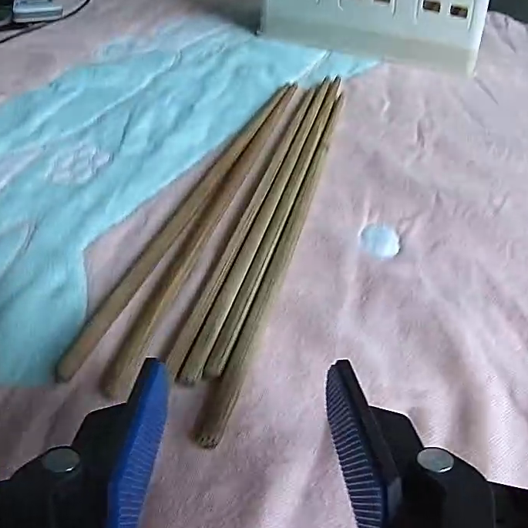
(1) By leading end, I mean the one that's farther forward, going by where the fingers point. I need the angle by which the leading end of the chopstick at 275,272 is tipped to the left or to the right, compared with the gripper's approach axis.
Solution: right by 22°
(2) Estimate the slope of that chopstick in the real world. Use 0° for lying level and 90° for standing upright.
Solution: 0°
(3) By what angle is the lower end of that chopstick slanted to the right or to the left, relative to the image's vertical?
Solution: left by 21°
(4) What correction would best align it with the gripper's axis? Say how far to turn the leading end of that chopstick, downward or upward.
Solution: turn it down by 32°
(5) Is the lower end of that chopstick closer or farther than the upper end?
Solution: closer
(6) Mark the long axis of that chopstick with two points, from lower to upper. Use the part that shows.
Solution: 205,447 and 342,95
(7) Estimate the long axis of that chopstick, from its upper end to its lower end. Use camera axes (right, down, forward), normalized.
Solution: [-0.30, 0.71, -0.64]
